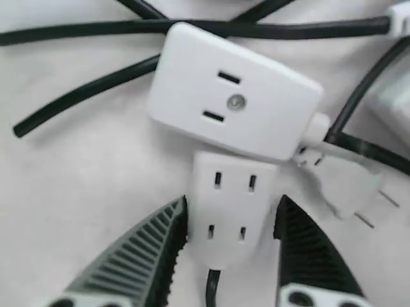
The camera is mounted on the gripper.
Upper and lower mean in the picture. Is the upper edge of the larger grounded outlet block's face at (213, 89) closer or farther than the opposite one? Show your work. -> Normal (right, down, forward): [0.04, 0.38, -0.92]
Result: closer
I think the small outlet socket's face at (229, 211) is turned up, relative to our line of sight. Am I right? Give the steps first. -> Normal (right, down, forward): [-0.01, 0.37, -0.93]
Result: no
